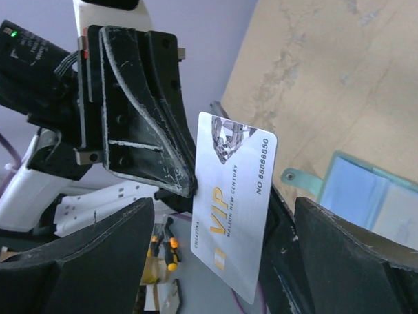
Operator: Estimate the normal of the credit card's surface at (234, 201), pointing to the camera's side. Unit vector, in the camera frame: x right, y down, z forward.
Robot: [-0.78, 0.13, -0.61]
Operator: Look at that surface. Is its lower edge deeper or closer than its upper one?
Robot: Deeper
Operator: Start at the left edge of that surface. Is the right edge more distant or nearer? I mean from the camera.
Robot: Nearer
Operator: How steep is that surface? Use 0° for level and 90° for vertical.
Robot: 23 deg
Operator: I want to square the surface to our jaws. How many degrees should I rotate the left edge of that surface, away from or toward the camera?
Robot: Turn it toward the camera by 49 deg
